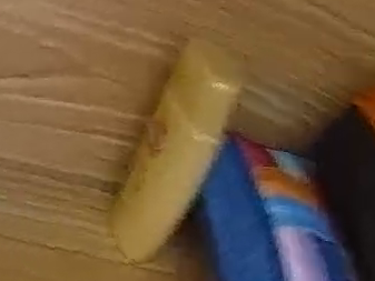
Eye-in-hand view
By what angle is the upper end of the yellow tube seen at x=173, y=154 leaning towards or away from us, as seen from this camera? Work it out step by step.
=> Ends: upper x=216, y=47; lower x=122, y=258
Axis, lower to upper (right, down, forward): (0.41, -0.78, -0.47)
Result: Towards us by 30 degrees.
